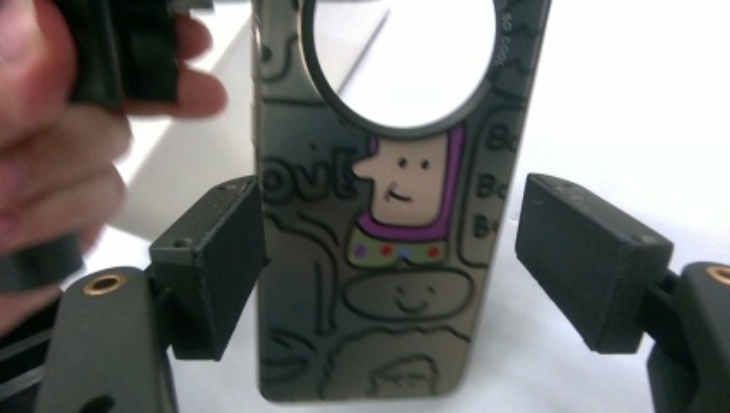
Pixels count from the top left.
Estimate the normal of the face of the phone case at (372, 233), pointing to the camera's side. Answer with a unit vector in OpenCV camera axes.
x=0.08, y=0.33, z=-0.94
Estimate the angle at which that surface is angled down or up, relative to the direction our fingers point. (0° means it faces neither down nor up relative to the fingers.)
Down by 1 deg
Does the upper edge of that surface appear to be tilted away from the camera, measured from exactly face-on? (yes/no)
No
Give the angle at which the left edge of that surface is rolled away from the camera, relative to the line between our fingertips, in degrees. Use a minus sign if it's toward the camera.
-4
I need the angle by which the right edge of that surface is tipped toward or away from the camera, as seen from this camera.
Away by 6 deg
